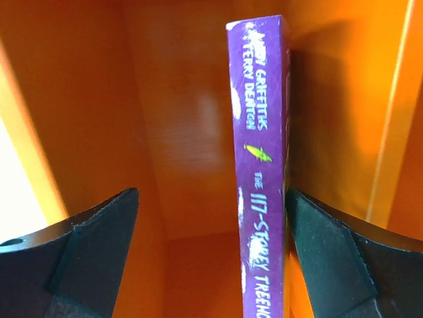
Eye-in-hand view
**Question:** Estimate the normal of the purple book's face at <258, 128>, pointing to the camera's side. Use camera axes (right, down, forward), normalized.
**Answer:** x=-0.22, y=0.29, z=-0.93

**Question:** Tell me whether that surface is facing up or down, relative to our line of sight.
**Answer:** down

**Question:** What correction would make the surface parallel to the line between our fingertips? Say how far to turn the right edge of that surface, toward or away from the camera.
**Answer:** turn it away from the camera by 12°

